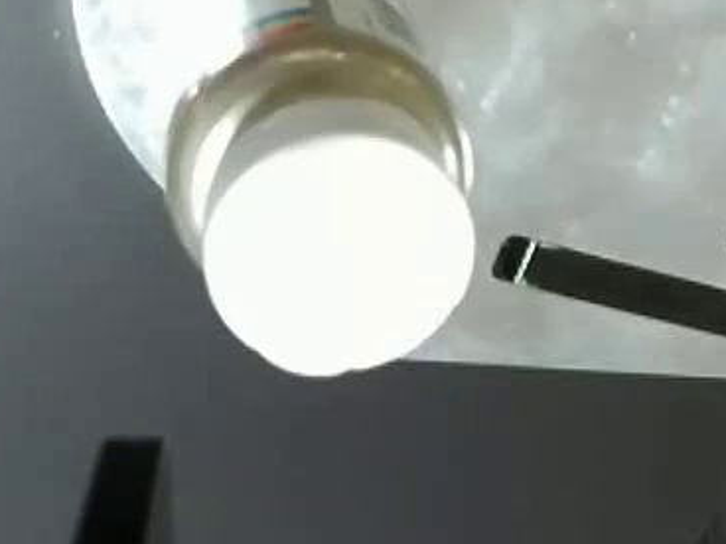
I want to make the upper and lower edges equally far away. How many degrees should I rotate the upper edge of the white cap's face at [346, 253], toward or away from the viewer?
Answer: turn it away from the viewer by 27 degrees
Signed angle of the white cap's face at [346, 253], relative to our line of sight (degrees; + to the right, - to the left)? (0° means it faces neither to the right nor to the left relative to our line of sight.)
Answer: 4
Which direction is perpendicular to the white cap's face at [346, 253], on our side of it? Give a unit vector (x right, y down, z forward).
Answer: [0.08, 0.47, -0.88]
